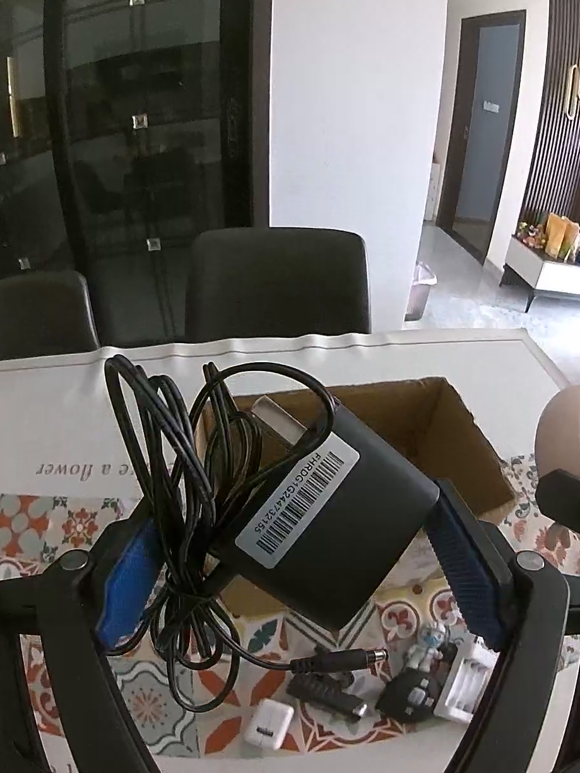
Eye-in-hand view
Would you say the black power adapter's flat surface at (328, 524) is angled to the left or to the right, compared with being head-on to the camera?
right
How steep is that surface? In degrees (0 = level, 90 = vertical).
34 degrees
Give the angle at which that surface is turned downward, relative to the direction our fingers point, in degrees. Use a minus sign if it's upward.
-30
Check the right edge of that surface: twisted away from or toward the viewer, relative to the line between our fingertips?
away
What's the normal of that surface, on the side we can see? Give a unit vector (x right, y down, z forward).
(0.15, -0.24, -0.96)
